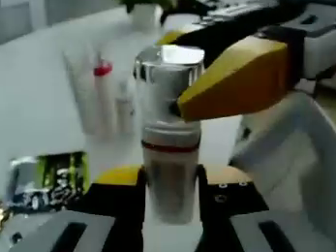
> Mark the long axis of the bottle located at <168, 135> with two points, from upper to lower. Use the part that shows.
<162, 45> and <175, 223>
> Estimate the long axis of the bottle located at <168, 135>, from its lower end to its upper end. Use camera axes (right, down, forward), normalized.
x=-0.06, y=-0.86, z=-0.51
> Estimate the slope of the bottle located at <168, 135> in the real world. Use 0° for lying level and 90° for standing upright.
78 degrees
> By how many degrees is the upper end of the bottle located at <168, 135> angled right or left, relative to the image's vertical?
Left by 4 degrees
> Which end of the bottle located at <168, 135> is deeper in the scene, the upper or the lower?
Lower
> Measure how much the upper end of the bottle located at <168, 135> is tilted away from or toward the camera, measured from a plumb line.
Away by 10 degrees
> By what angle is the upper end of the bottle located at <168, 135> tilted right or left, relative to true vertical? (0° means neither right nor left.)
Left by 6 degrees
